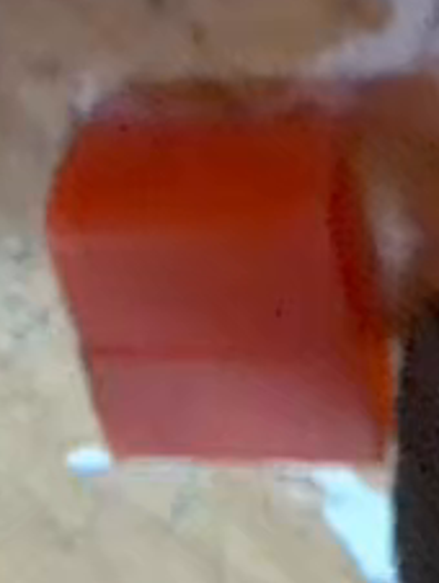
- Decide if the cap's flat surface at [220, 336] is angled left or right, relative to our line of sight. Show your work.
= Normal (right, down, forward): (-0.13, 0.74, -0.66)
Result: Left.
